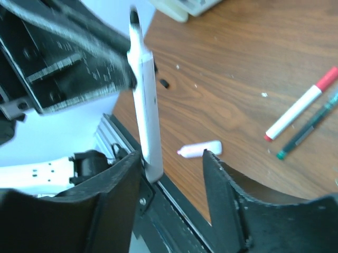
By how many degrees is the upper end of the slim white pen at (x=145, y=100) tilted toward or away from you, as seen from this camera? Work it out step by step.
Ends: upper (x=134, y=8); lower (x=156, y=181)
Axis, lower to upper (right, down, forward): (-0.06, -0.83, -0.55)
Result: Toward me by 30 degrees
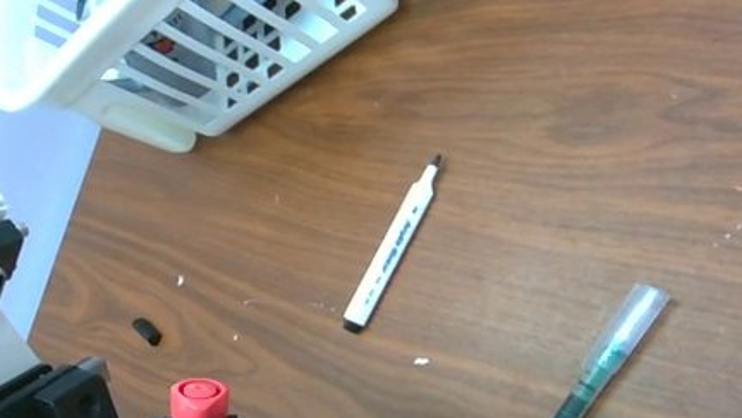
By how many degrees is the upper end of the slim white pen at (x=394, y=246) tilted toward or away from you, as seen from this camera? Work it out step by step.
Ends: upper (x=441, y=156); lower (x=350, y=330)
Axis, lower to upper (right, down, forward): (0.44, -0.89, 0.09)
Result: Away from me by 4 degrees
